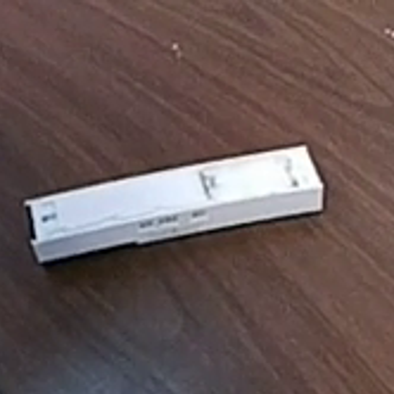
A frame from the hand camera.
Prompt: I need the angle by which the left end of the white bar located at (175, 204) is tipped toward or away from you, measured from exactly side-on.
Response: Toward by 7 degrees

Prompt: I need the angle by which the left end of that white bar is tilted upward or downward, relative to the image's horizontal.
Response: Down by 12 degrees

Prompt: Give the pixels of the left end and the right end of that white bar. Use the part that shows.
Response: (30, 239) and (321, 175)

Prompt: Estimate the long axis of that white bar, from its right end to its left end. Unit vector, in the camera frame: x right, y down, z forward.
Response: [-0.96, 0.23, -0.15]

